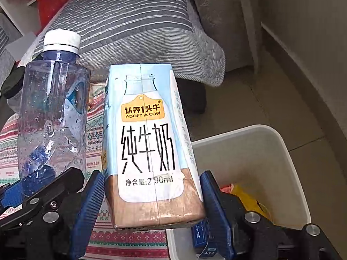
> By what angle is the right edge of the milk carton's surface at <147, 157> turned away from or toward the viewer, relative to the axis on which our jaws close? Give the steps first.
Normal (right, down, forward): x=0.10, y=-0.55, z=-0.83
Line between the fingertips: x=1.00, y=0.00, z=0.10
Result: Away by 1°.
